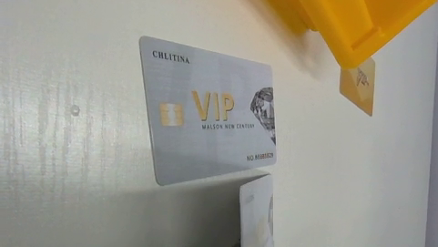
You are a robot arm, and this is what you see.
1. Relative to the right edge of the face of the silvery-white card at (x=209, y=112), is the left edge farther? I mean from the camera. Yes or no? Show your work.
Normal (right, down, forward): (0.75, -0.07, -0.65)
Result: no
